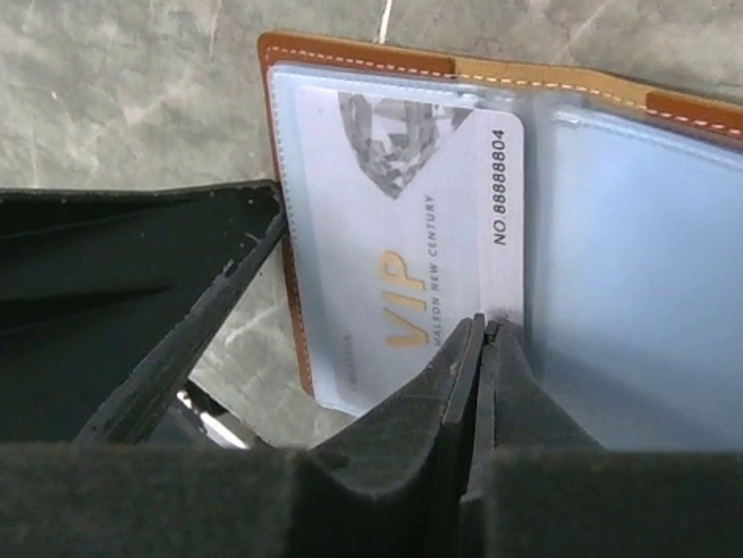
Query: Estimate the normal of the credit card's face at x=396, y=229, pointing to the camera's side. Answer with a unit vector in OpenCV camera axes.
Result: x=-0.60, y=0.47, z=-0.65
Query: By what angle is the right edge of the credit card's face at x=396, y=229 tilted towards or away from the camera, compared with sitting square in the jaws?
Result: towards the camera by 27 deg
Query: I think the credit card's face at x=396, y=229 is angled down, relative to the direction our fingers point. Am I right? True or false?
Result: false
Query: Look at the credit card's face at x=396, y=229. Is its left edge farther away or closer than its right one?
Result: farther away
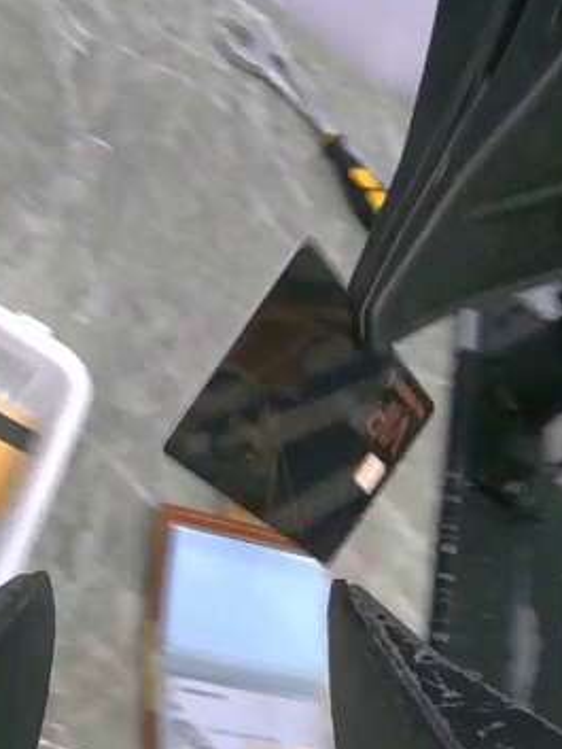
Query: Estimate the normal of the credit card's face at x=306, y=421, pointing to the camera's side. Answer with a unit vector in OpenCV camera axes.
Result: x=0.66, y=0.24, z=-0.72
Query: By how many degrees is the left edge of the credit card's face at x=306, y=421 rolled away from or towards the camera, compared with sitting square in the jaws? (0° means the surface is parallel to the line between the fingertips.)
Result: towards the camera by 38 deg
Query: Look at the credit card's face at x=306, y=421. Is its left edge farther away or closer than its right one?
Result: closer
